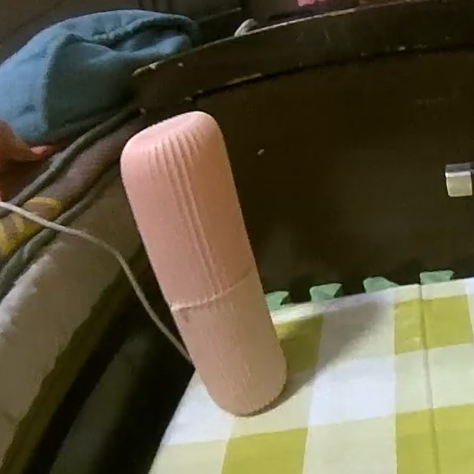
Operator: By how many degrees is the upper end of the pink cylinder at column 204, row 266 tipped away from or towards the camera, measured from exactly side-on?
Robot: Towards by 26°.
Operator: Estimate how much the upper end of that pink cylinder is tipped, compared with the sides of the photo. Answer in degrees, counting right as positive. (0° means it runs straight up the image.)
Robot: -20
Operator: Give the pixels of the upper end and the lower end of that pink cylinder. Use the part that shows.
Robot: column 159, row 122 and column 263, row 408
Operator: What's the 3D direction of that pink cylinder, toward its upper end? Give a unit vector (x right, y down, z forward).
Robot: [-0.31, -0.87, -0.38]
